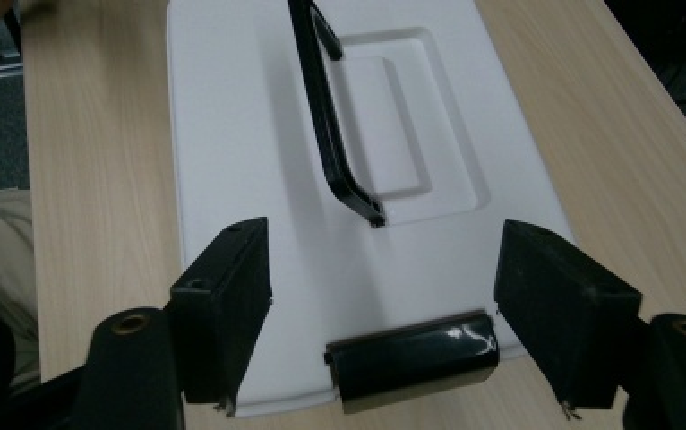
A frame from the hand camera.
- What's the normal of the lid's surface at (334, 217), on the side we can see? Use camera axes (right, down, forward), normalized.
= (0.05, -0.34, -0.94)
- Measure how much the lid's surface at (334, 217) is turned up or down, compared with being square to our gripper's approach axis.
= Up by 38°
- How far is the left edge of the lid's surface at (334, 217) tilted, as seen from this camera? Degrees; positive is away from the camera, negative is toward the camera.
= -2
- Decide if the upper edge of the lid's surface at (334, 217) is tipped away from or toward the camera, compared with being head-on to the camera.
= Away from the camera
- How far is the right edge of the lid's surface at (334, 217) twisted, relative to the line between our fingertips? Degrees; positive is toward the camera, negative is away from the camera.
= -3
